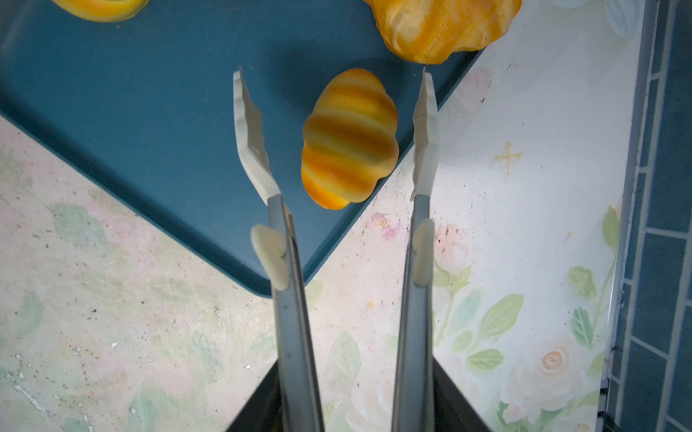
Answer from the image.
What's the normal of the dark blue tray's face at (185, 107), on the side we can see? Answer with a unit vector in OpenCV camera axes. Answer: x=0.05, y=0.14, z=-0.99
